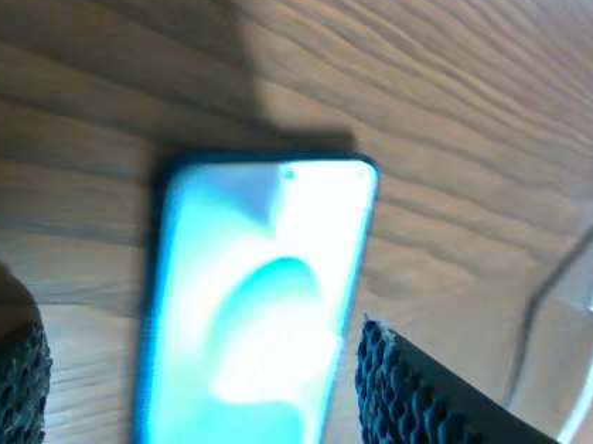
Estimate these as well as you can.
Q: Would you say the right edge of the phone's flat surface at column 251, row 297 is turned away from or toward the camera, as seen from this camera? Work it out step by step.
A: Normal (right, down, forward): (0.70, 0.30, -0.64)
Result: away from the camera
